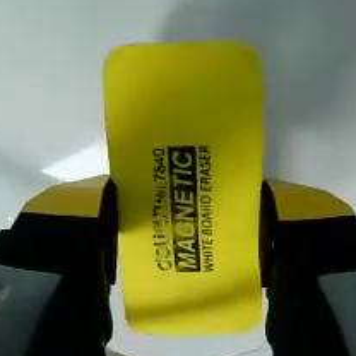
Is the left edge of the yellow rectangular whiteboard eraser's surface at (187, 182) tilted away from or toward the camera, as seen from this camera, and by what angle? 2 deg away from the camera
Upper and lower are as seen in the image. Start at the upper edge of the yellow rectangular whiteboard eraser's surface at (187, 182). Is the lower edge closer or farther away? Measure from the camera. farther away
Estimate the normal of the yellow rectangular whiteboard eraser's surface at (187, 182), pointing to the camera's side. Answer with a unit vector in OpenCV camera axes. x=-0.06, y=0.21, z=-0.98
